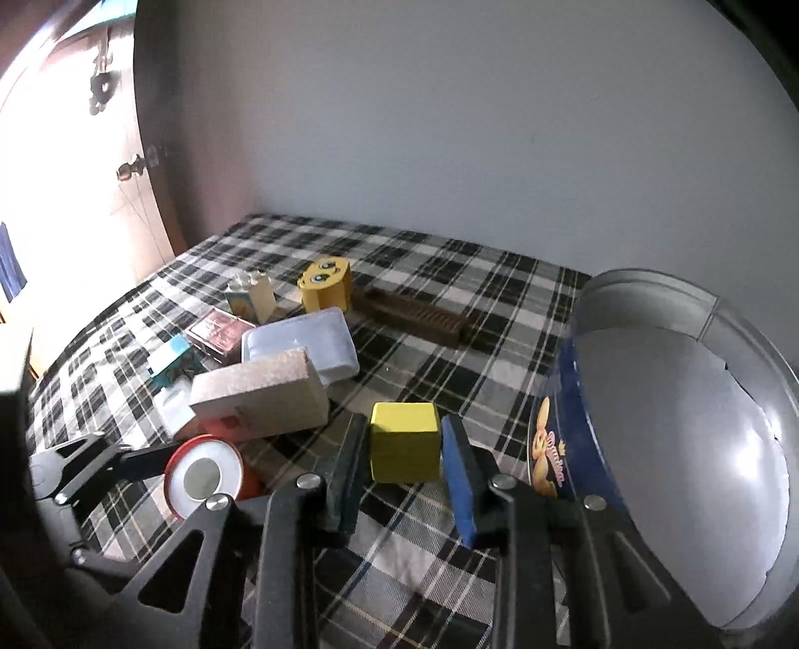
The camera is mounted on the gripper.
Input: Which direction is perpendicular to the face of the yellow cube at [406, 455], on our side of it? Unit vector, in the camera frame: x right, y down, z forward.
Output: x=0.01, y=0.26, z=-0.97
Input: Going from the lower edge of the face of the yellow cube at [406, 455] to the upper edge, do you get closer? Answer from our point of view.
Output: yep
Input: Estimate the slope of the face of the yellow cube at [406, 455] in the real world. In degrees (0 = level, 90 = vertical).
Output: 66 deg
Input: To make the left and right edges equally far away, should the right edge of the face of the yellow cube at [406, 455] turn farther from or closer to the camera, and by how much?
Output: turn it closer to the camera by 2 deg
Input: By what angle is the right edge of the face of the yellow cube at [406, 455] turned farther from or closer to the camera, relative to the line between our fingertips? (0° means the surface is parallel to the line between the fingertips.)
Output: farther by 1 deg
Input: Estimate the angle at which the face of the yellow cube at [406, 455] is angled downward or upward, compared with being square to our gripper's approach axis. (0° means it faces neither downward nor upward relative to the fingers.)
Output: down by 4 deg
